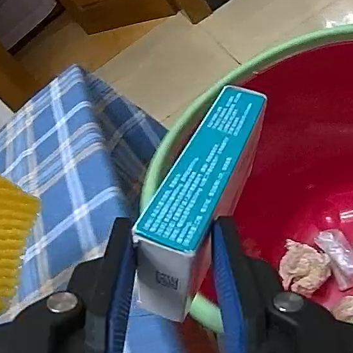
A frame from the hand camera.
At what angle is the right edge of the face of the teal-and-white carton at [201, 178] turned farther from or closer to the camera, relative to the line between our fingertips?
1 degree farther.
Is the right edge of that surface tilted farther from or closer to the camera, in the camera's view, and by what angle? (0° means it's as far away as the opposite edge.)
6 degrees farther.
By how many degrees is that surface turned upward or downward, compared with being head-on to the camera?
41 degrees up.
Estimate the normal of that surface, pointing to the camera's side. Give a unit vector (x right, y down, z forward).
(0.03, -0.66, -0.75)
